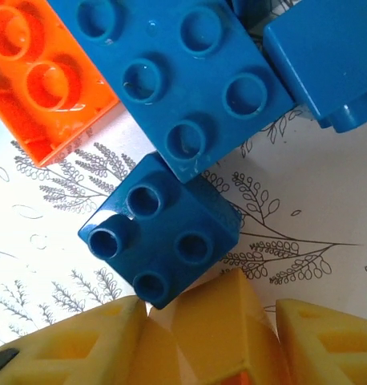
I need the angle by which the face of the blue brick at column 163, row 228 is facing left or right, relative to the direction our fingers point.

Left by 8 degrees

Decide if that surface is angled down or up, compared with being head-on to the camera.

Down

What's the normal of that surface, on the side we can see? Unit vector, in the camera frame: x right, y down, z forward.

x=-0.20, y=0.23, z=-0.95

